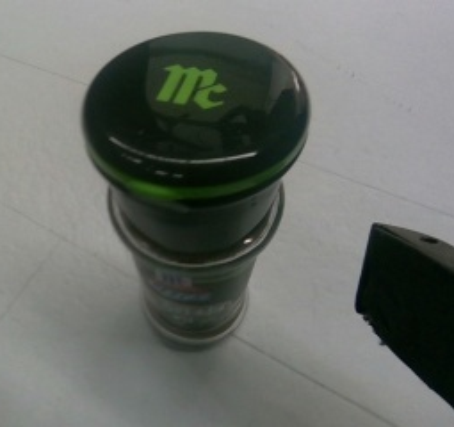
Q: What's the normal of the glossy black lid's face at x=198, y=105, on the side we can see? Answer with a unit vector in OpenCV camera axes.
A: x=0.11, y=-0.53, z=-0.84
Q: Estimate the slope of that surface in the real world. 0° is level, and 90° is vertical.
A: 3°
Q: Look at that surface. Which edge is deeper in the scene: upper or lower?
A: Upper
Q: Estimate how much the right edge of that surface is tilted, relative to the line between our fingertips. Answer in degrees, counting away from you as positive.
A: -6
